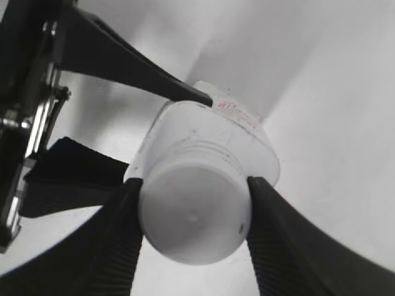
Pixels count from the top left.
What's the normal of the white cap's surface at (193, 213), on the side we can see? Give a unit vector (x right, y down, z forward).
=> (-0.01, 0.26, -0.97)
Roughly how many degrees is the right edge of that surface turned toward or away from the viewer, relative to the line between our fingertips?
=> toward the viewer by 2°
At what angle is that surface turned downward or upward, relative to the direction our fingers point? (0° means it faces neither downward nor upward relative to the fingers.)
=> upward by 12°
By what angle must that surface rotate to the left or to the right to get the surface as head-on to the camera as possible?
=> turn it to the right by 2°
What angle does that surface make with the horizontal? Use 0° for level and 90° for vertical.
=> 4°
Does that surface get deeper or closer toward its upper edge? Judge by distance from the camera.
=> closer
